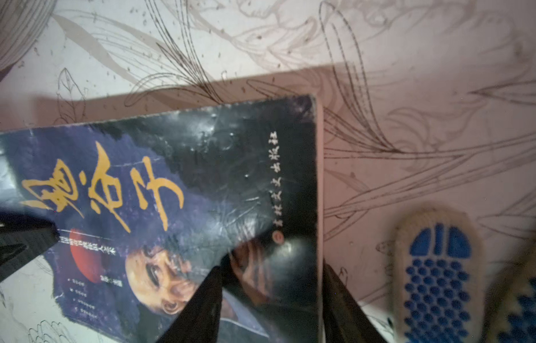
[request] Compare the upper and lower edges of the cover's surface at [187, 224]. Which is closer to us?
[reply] The upper edge
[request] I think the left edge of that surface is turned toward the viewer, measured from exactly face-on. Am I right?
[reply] No
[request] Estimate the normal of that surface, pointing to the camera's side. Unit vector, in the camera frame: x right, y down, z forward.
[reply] (-0.32, 0.21, -0.92)
